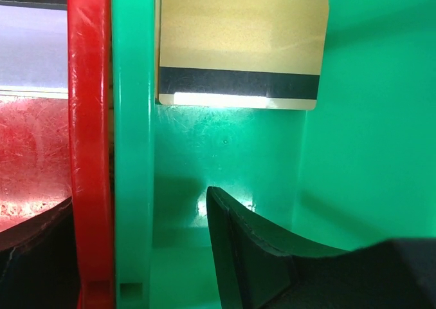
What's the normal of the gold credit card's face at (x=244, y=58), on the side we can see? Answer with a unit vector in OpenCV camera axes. x=0.36, y=0.17, z=-0.92
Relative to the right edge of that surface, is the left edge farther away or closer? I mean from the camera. Closer
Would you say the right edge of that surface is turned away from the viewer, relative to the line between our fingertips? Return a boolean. True
